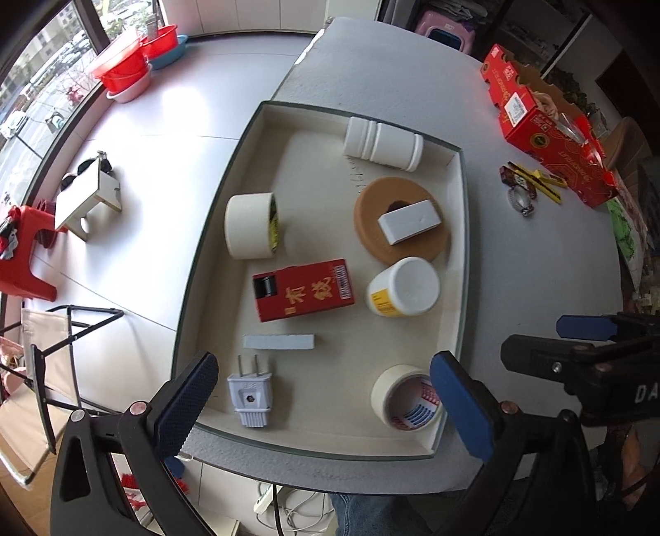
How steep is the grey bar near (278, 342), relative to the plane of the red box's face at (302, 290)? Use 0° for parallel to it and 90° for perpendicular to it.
5 degrees.
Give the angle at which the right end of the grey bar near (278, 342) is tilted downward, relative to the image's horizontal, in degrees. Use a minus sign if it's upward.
-1
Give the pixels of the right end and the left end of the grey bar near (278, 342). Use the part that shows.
(314, 341) and (243, 342)
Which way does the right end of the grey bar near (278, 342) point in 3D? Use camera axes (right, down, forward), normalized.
[1.00, -0.03, 0.07]
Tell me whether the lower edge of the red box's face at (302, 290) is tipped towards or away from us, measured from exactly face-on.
Towards.
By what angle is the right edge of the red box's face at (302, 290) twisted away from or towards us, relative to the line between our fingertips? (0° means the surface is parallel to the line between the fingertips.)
Away by 6 degrees.
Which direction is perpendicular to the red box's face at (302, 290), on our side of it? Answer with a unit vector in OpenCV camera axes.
[0.14, -0.24, -0.96]
